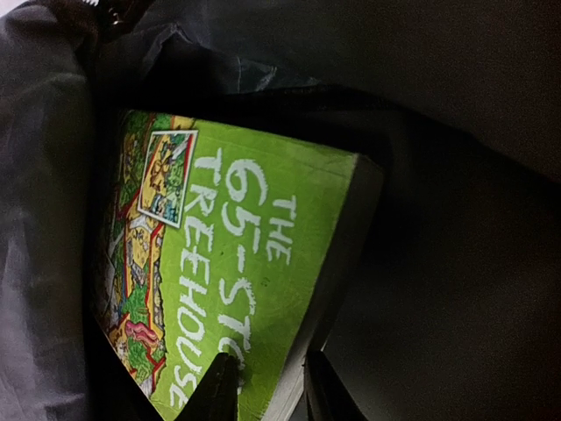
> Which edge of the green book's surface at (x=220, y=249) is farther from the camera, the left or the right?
Left.
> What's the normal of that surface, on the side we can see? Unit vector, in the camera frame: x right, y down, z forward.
[-0.58, -0.08, -0.81]
